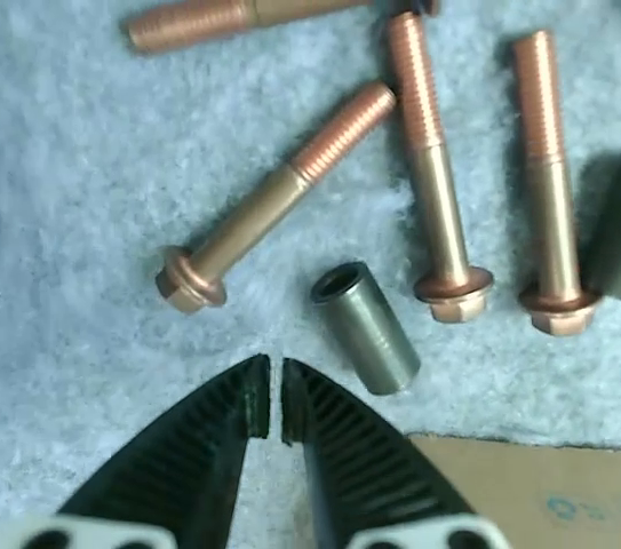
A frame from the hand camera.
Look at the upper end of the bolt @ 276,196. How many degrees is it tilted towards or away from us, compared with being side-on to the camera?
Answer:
towards by 8 degrees
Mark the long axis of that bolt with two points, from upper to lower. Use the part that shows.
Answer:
386,85 and 169,302
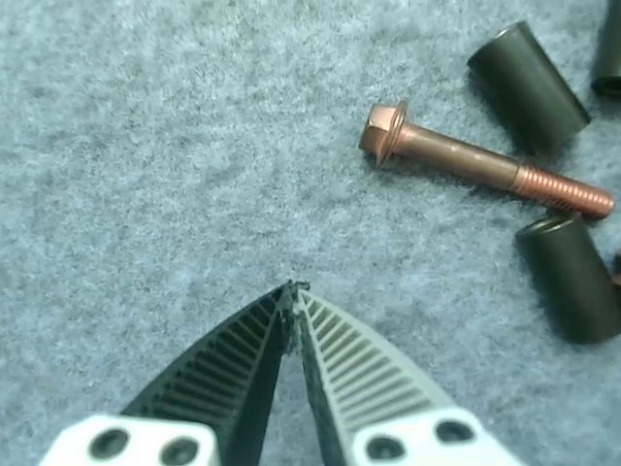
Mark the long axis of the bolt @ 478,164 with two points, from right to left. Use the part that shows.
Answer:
611,210 and 364,125
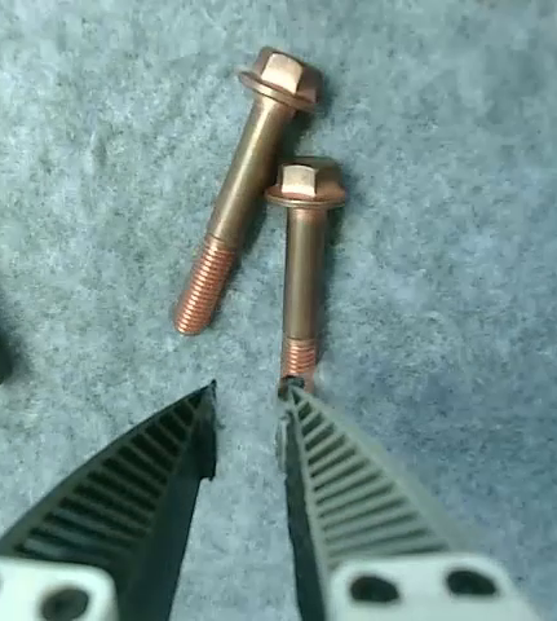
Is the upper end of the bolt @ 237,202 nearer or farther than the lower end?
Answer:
nearer
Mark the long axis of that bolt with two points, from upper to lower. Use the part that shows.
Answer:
291,56 and 187,334
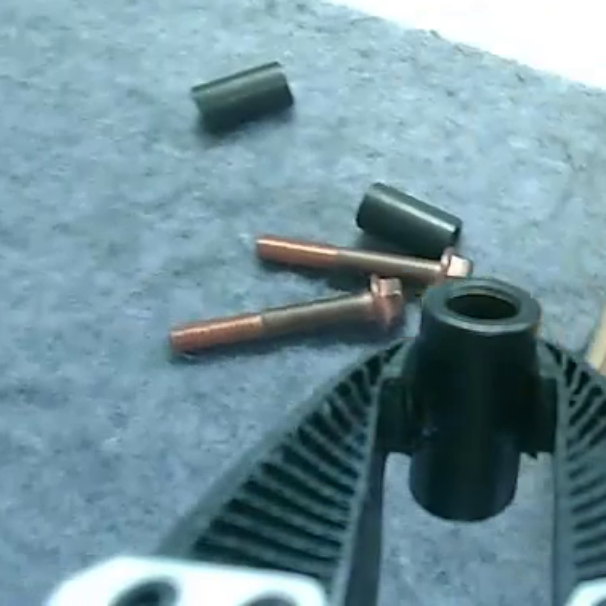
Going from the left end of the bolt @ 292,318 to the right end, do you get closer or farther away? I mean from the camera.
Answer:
closer
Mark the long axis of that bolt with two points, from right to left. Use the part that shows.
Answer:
402,299 and 170,340
